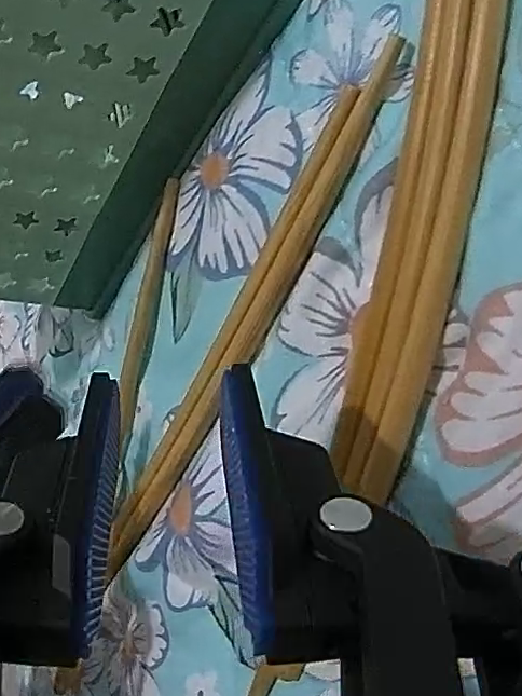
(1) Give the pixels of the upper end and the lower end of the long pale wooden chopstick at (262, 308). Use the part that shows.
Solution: (401, 37) and (107, 569)
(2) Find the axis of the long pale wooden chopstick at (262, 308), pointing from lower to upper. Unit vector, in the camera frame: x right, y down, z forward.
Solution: (0.43, -0.75, -0.51)
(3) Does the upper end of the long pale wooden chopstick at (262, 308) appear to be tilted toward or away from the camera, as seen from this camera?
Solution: toward the camera
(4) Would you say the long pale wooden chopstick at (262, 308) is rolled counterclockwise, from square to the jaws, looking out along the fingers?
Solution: no
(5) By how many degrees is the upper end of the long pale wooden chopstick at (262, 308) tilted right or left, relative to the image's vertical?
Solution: right by 29 degrees
